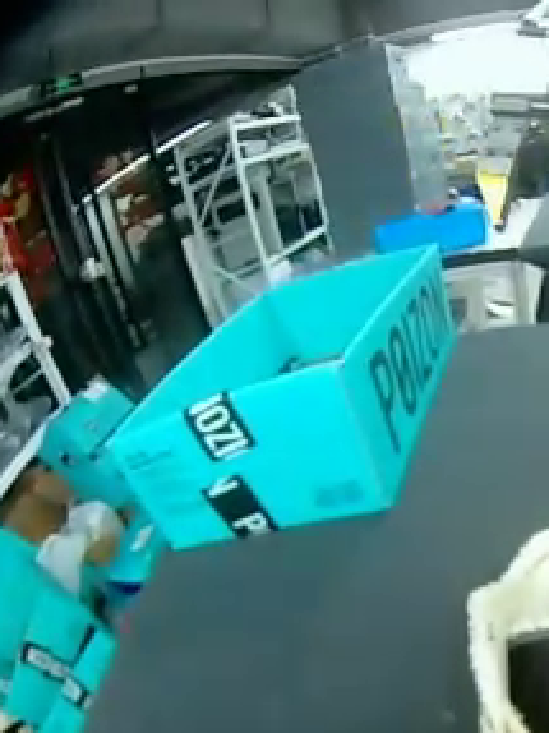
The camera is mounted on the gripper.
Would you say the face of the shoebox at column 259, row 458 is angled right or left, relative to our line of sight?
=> left
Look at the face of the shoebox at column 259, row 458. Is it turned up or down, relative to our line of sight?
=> down
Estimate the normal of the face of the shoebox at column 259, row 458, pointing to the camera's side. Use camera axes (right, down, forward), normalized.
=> x=-0.34, y=0.45, z=-0.83
